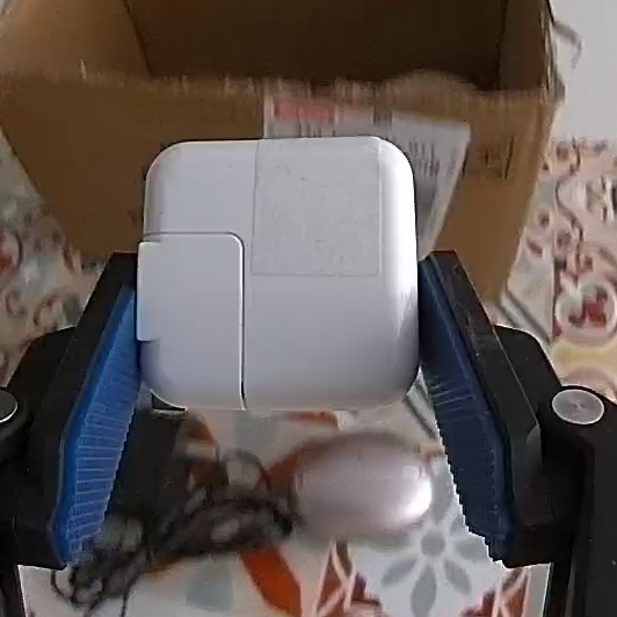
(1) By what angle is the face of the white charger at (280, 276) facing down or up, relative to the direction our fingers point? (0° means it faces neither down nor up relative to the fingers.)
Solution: 36 degrees up
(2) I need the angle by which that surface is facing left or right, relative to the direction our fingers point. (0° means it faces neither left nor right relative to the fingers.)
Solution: 5 degrees left
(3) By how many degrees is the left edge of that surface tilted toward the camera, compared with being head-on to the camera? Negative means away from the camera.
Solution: -4
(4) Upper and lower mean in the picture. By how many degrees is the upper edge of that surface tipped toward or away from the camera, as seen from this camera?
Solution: 6 degrees away from the camera
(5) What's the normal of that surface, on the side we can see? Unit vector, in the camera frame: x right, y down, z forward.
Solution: [-0.03, -0.06, -1.00]
